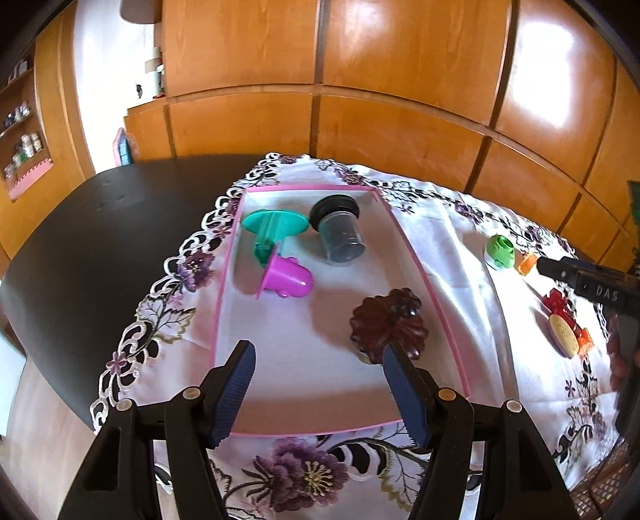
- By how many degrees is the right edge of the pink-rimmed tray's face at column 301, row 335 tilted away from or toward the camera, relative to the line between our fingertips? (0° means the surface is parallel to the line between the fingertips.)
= Away by 2°.
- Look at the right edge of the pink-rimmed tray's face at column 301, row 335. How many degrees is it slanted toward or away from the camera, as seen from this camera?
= 0°.
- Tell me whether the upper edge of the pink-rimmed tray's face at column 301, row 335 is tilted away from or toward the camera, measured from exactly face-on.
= Away.
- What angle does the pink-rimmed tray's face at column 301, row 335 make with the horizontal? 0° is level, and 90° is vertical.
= 1°.
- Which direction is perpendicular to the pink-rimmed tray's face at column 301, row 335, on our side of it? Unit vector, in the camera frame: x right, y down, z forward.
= x=0.06, y=-0.70, z=-0.71
